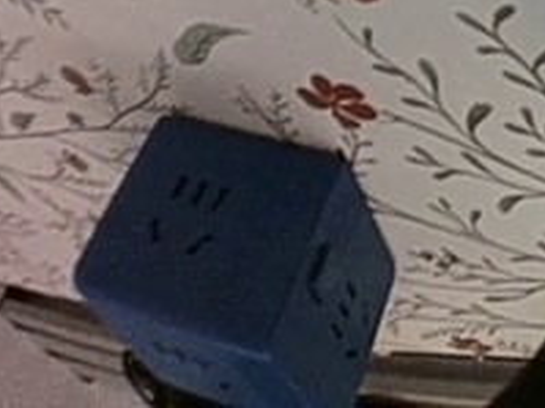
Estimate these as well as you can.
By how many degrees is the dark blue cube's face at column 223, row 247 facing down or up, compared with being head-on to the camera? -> 31 degrees up
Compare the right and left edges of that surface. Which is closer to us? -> right
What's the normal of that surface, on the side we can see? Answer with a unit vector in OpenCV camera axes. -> (-0.25, -0.54, -0.81)
